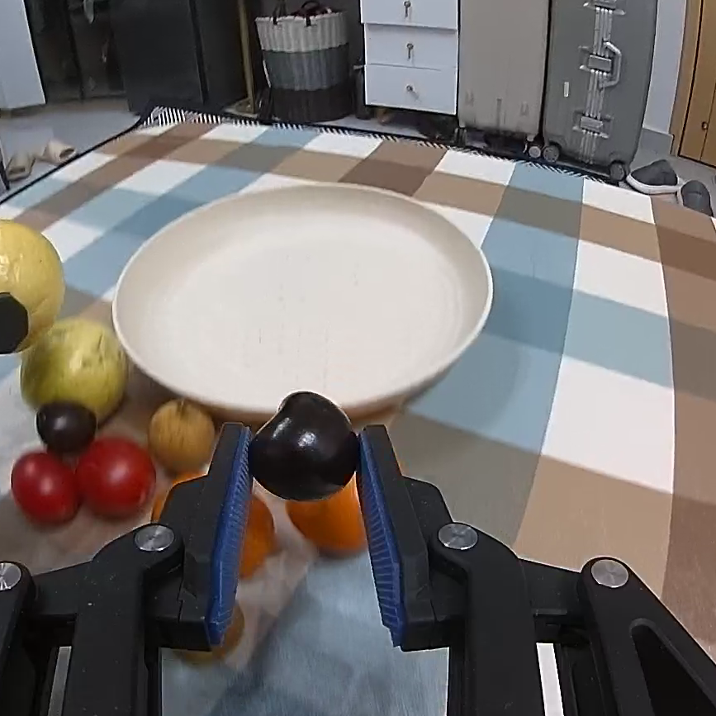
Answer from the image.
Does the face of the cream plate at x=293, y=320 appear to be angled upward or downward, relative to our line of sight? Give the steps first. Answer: Normal (right, down, forward): [0.01, -0.70, -0.72]
Result: Upward
